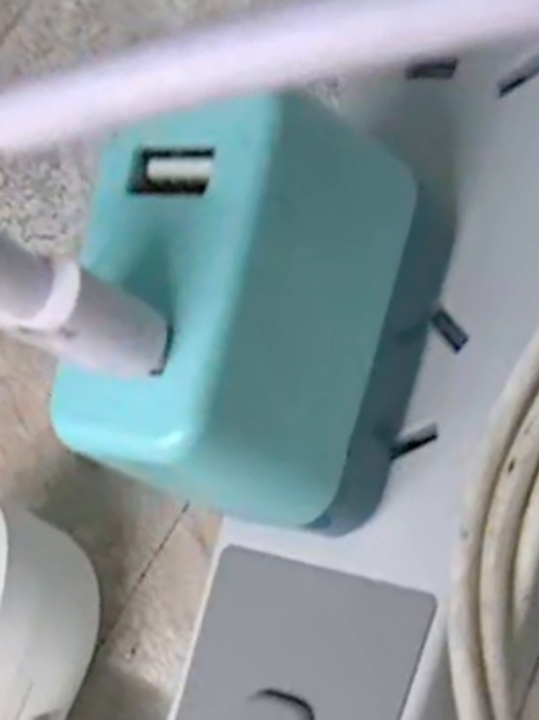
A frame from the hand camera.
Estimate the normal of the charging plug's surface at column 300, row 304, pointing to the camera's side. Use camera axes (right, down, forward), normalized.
x=0.77, y=0.08, z=-0.63
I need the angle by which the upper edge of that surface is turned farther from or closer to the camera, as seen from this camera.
Closer by 6 degrees.
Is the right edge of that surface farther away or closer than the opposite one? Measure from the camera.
Farther away.
